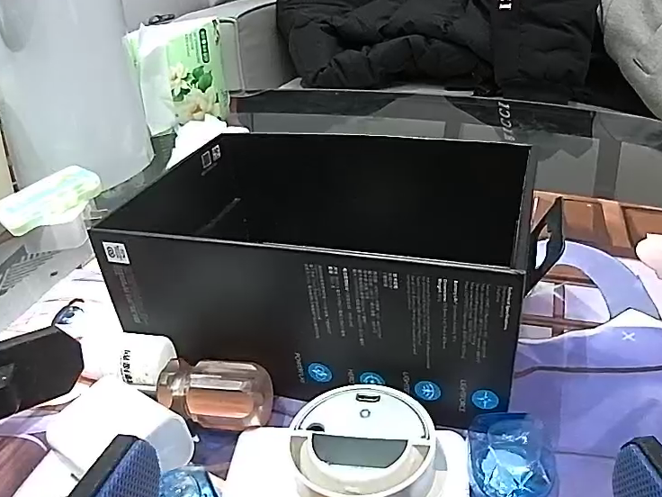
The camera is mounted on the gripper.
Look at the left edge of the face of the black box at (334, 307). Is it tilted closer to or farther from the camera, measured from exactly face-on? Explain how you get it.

Normal (right, down, forward): (-0.33, 0.48, -0.81)
Result: farther

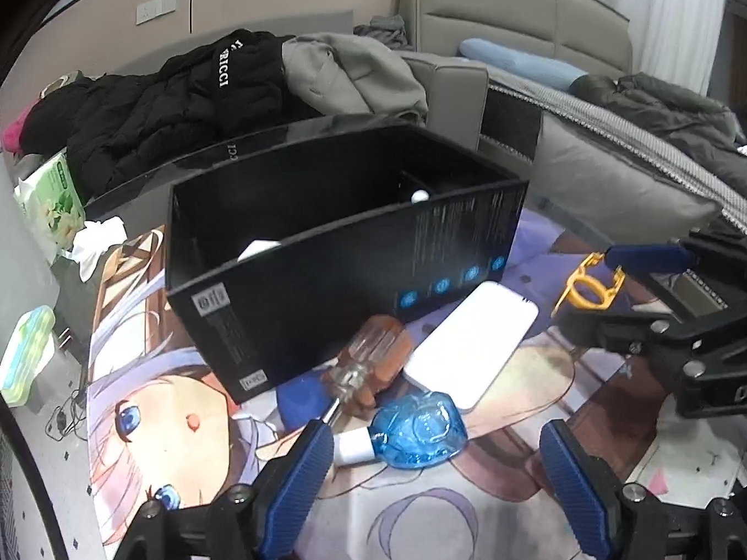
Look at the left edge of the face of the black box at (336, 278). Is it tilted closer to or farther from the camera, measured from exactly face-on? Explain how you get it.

Normal (right, down, forward): (0.48, 0.56, -0.68)
Result: closer

